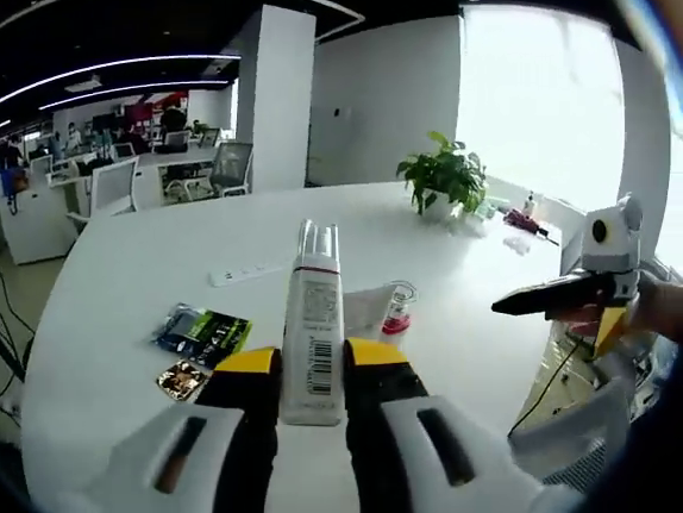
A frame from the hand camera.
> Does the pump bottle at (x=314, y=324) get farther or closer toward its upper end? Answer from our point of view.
Farther
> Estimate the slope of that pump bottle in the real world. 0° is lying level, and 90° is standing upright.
19°
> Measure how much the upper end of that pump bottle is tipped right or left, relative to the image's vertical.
Right by 2°
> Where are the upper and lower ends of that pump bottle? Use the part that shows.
(x=317, y=219) and (x=310, y=426)
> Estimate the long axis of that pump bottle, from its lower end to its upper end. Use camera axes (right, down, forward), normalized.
x=-0.05, y=-0.77, z=0.64
